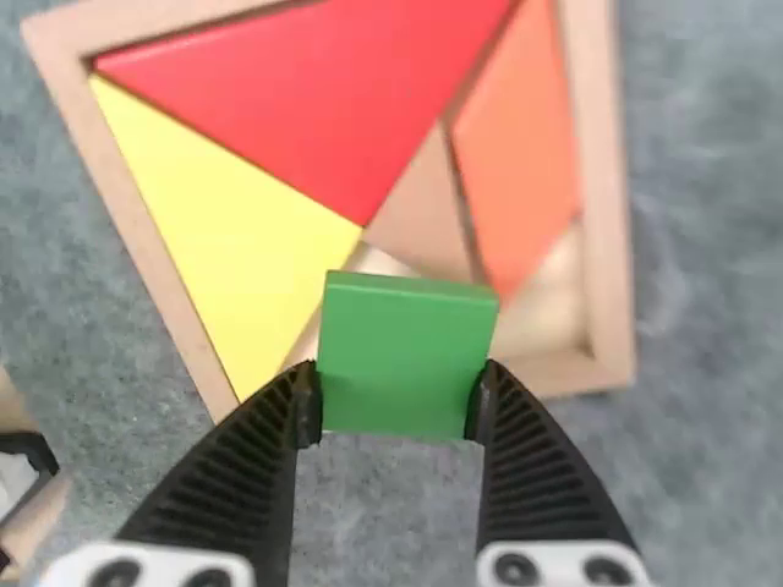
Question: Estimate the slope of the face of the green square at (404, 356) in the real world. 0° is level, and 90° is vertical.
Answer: 3 degrees.

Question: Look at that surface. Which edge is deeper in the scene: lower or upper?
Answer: The lower edge.

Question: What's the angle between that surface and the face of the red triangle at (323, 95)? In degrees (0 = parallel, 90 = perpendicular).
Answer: 4 degrees.

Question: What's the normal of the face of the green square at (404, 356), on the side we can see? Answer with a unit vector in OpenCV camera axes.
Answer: x=-0.01, y=0.48, z=-0.88

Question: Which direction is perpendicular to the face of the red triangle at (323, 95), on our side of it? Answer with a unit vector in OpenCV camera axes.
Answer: x=-0.04, y=0.43, z=-0.90

